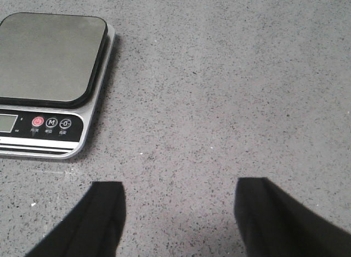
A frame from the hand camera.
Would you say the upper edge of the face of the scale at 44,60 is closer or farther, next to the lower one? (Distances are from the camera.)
Farther
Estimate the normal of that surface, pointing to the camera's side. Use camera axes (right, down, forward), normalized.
x=0.02, y=-0.52, z=-0.85
